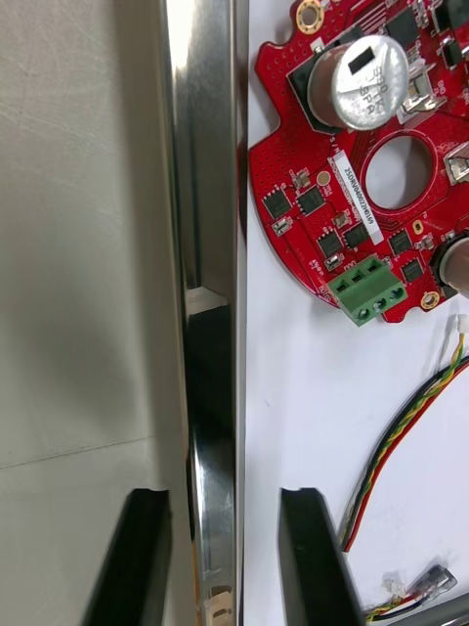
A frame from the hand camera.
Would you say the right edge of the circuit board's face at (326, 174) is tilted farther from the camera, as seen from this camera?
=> Yep
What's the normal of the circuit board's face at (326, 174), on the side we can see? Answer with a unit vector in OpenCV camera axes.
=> (0.23, 0.39, -0.89)
